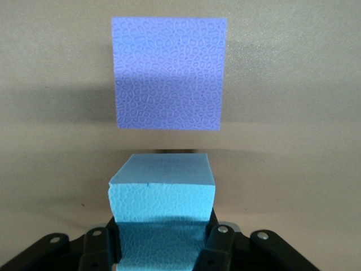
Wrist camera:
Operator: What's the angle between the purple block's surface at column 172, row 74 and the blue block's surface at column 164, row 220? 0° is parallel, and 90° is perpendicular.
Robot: 1°
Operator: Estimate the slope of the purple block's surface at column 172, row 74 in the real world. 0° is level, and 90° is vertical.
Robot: 1°
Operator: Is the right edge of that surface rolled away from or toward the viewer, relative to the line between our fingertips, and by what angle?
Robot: 1° toward
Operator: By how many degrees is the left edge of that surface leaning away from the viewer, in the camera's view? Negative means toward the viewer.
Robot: 3
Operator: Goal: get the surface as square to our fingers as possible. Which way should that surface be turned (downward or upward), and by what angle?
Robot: turn it 10° up
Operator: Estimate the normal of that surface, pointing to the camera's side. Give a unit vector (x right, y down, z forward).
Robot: x=-0.01, y=0.28, z=-0.96
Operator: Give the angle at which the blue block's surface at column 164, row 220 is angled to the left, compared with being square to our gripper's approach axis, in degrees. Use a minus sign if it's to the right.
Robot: 1
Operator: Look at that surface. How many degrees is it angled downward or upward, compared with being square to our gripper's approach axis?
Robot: 8° down
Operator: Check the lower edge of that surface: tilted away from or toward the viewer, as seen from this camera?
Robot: away
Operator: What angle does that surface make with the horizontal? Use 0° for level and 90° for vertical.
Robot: 1°
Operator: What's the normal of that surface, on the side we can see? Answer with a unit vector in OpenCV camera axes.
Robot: x=-0.01, y=0.25, z=-0.97
